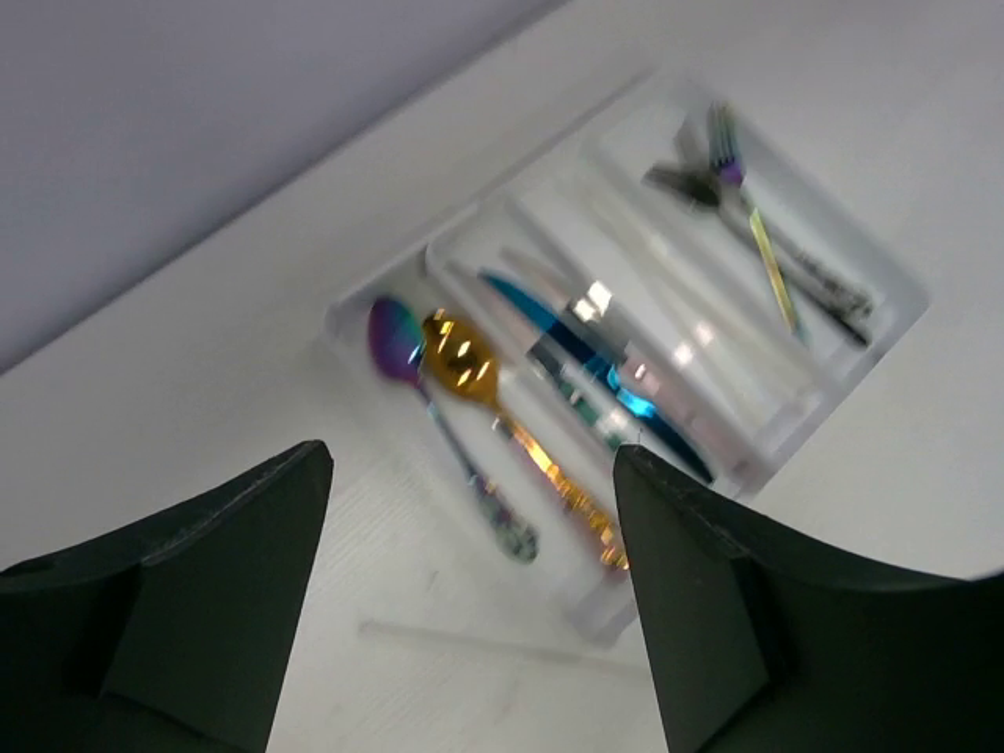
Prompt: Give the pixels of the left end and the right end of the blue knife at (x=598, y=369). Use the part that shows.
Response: (x=486, y=265) and (x=715, y=478)

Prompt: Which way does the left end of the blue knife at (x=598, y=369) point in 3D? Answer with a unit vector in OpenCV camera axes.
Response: [-0.71, -0.68, 0.14]

